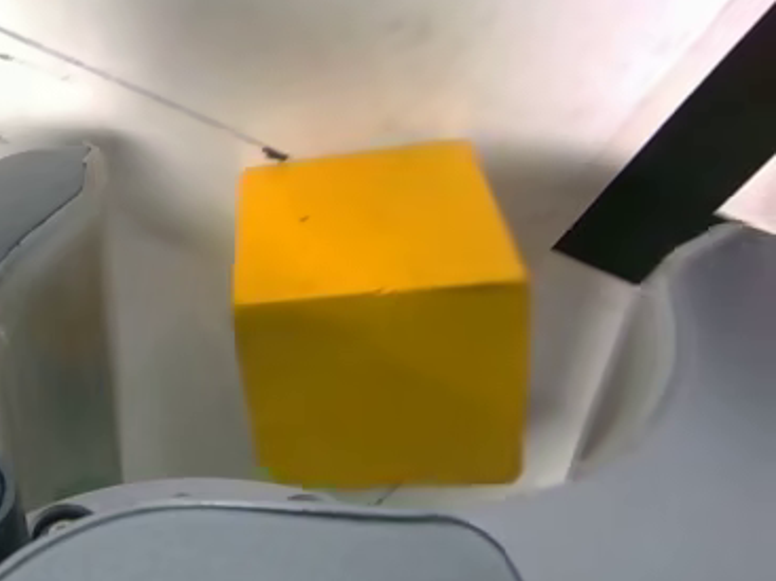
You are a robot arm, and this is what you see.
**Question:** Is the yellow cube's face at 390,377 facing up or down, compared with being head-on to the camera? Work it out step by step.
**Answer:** Normal (right, down, forward): x=0.13, y=0.55, z=-0.83
Result: down

